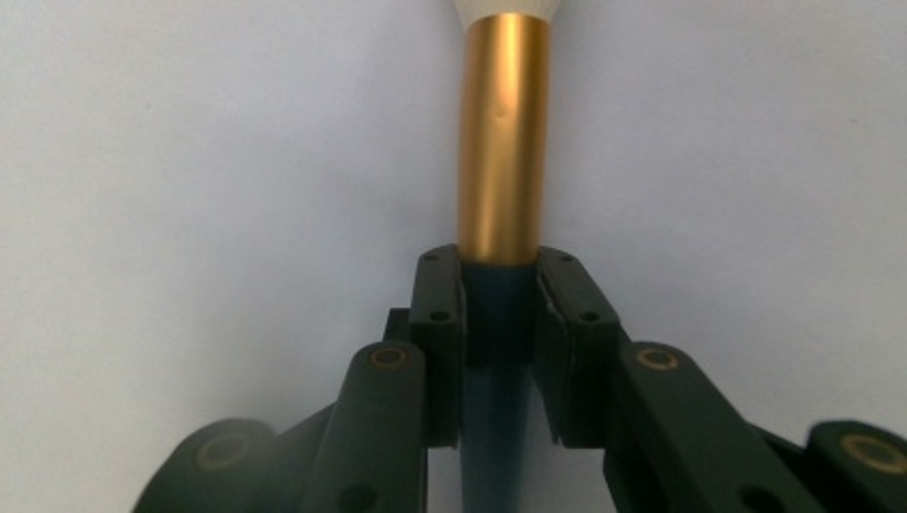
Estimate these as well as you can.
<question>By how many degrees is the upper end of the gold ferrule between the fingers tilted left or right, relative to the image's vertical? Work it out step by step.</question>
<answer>Ends: upper [512, 13]; lower [492, 263]
Result: Right by 5°</answer>
